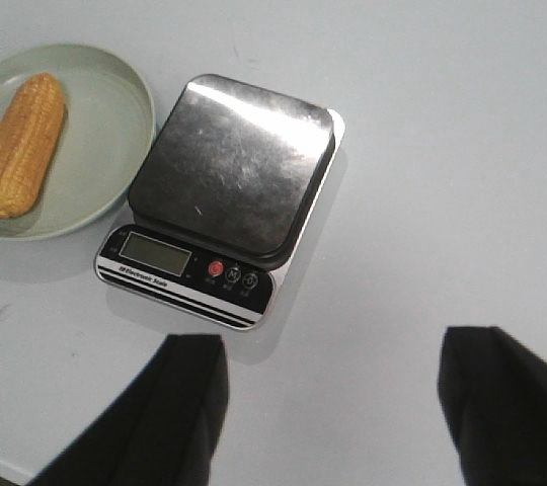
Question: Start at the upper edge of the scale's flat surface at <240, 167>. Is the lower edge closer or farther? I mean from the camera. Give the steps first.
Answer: Normal (right, down, forward): x=-0.13, y=-0.34, z=-0.93
Result: Closer

